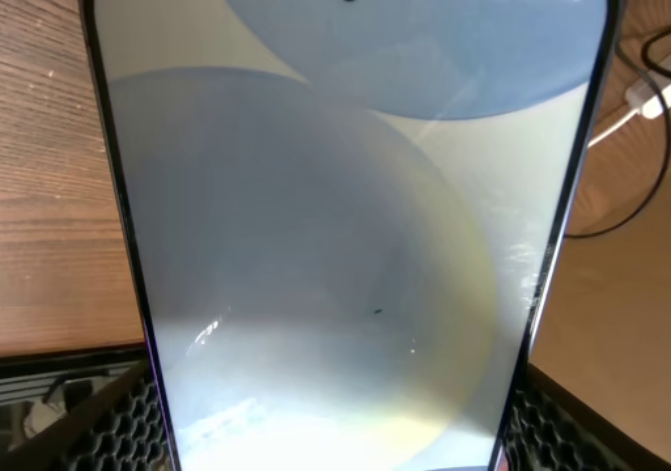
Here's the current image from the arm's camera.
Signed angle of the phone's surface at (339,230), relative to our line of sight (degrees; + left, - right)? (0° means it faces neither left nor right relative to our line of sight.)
-2
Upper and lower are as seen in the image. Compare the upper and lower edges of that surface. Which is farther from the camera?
the lower edge
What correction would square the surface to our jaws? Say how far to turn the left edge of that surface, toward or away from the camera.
0°
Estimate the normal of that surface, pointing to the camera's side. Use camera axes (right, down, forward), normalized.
x=0.02, y=0.41, z=-0.91
